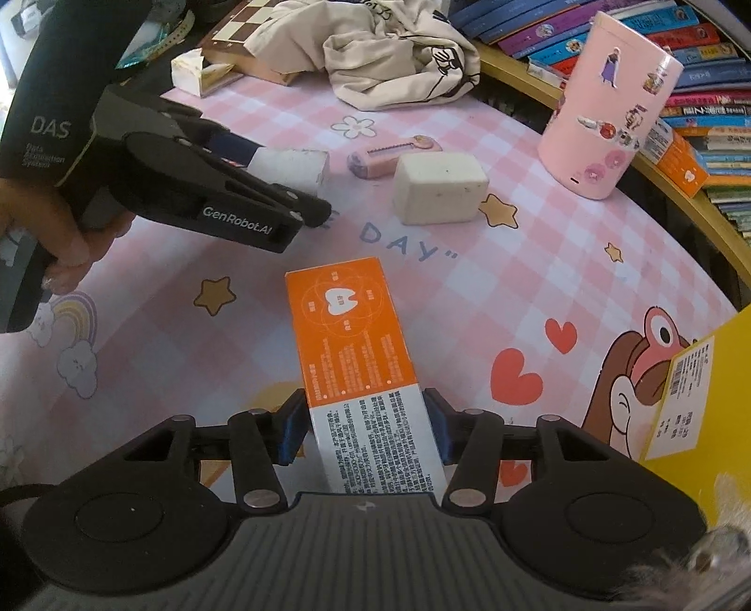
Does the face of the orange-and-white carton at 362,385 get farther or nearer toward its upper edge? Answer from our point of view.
farther
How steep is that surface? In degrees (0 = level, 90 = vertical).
2 deg
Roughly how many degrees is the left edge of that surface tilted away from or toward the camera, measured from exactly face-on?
toward the camera by 1 deg
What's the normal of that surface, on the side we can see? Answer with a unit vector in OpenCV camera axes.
[0.05, -0.46, -0.89]
